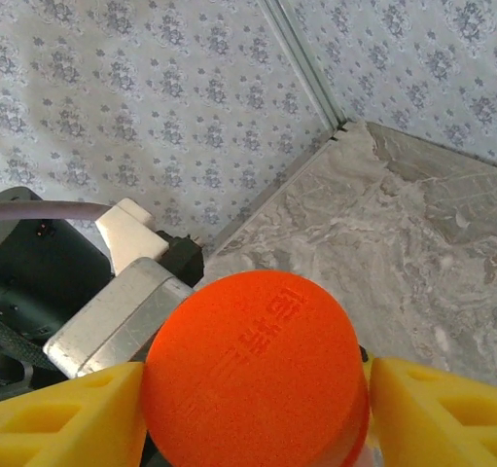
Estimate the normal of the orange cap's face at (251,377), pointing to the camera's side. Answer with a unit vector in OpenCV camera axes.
x=-0.12, y=-0.57, z=-0.81

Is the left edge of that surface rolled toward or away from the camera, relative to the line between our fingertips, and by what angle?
5 degrees away

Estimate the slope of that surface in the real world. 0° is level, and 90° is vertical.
26 degrees

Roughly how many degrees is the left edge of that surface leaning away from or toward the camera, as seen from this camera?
7 degrees away

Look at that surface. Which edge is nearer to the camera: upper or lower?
Lower

